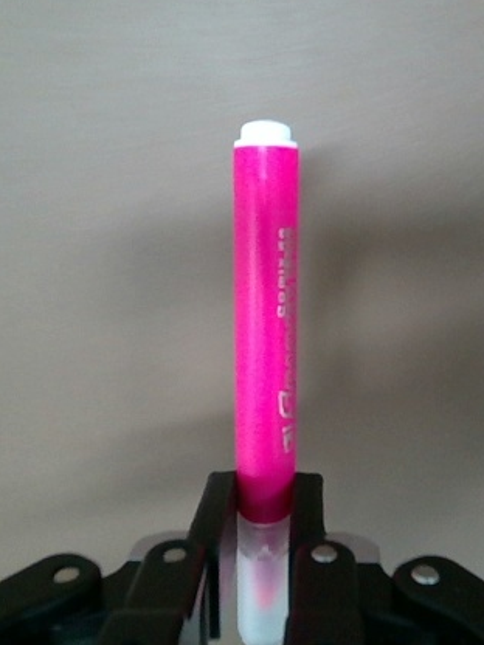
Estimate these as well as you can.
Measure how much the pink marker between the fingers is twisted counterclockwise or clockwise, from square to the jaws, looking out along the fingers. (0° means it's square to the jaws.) 3 degrees clockwise
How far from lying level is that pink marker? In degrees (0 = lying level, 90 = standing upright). 5 degrees
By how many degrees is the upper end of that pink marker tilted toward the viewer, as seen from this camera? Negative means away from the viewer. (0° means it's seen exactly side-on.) 14
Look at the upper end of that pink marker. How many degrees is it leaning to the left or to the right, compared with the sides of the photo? 1 degree to the right
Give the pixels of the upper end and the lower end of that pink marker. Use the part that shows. [270, 121] and [261, 523]
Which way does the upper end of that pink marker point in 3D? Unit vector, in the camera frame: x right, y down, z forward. [0.01, -0.97, -0.23]
